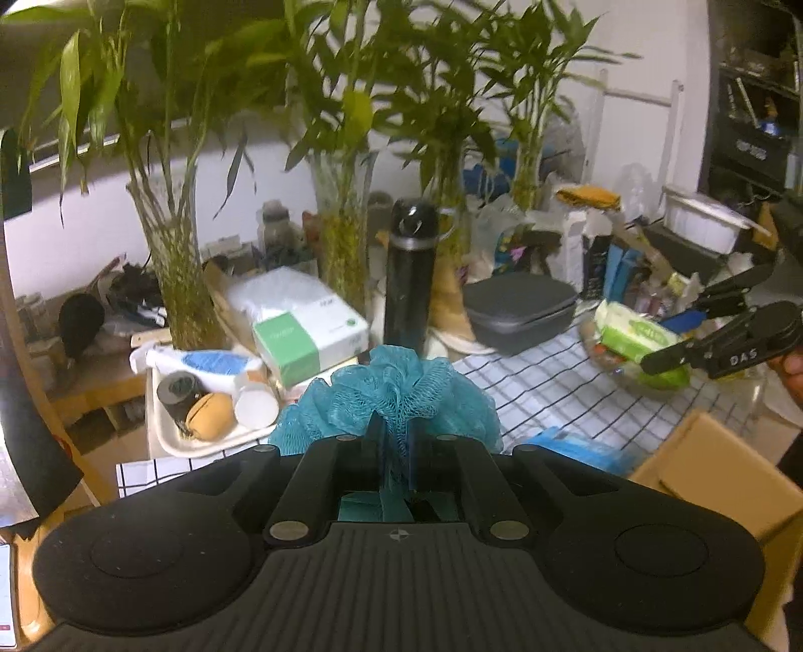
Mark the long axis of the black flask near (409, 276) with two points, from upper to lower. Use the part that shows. (414, 198) and (404, 355)
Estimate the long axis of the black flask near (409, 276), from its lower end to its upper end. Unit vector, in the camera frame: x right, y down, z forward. (0.05, -0.85, -0.53)
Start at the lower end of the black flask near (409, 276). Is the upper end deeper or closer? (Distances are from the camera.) Closer
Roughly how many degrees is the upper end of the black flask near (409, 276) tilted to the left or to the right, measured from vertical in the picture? 4° to the right
